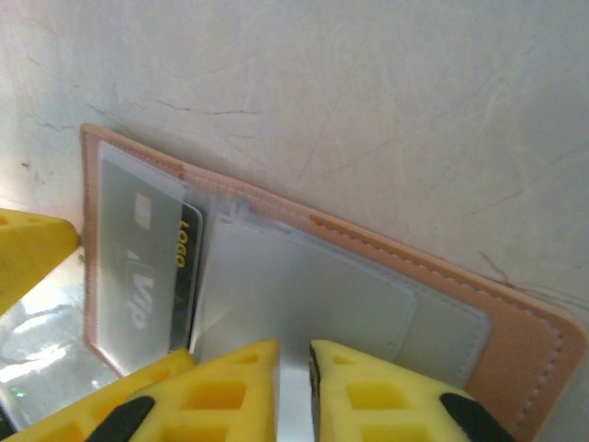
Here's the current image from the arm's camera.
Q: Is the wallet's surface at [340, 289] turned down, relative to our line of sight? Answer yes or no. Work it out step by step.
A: Normal (right, down, forward): [-0.51, 0.14, -0.85]
Result: yes
